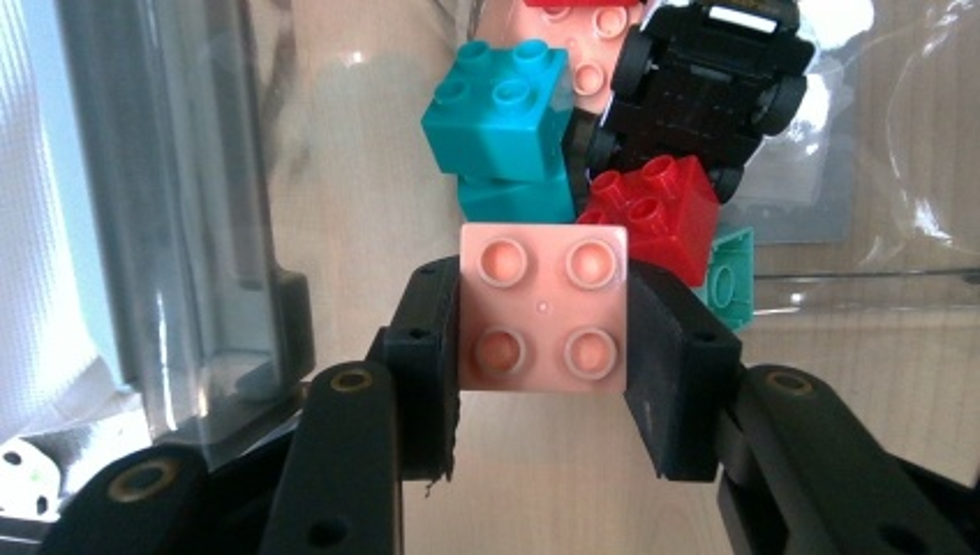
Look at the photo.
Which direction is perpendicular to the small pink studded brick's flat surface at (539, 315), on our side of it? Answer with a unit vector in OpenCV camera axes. (-0.04, 0.03, -1.00)
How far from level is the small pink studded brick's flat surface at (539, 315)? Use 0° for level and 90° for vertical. 11°.
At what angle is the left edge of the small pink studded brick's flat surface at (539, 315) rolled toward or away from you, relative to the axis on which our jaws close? 3° away from me.
